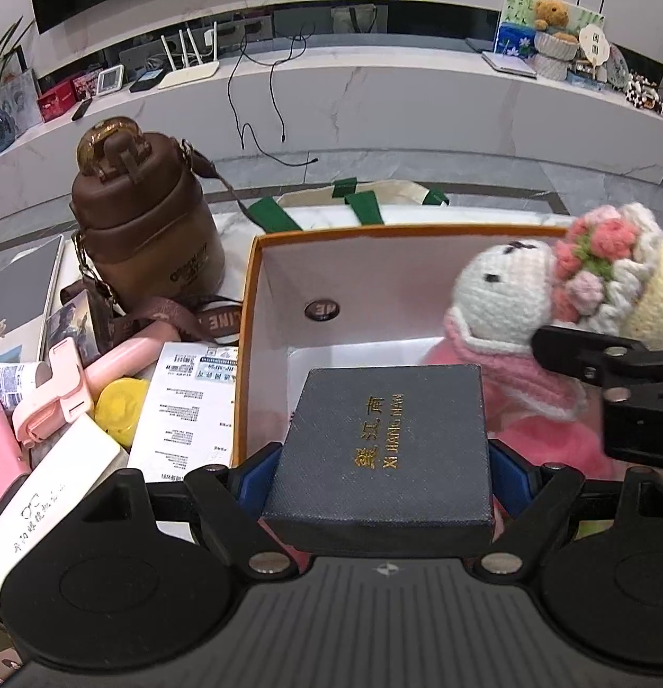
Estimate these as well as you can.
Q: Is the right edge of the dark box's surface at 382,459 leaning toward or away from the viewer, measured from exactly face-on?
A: Toward
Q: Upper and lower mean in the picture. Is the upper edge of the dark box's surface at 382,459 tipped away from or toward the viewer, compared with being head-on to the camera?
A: Away
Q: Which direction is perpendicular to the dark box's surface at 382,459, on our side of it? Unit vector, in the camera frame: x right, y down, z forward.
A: [-0.21, -0.78, -0.59]
